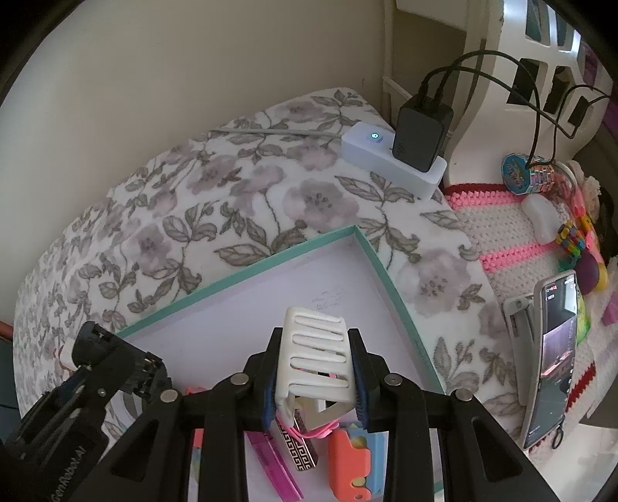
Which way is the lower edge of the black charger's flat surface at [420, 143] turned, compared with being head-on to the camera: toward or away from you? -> Away from me
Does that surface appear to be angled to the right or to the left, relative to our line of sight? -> To the left
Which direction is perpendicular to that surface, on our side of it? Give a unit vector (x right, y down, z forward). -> [-0.57, 0.78, -0.25]
